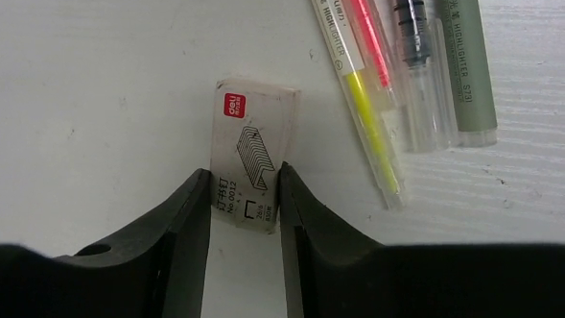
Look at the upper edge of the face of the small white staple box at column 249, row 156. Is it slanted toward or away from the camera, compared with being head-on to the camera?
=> Toward.
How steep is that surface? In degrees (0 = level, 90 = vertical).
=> 2 deg.
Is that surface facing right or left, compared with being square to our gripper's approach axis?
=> Left.
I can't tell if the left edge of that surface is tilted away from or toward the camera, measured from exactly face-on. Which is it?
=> Away.
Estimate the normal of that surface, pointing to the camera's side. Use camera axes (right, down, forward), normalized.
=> [-0.22, 0.22, -0.95]
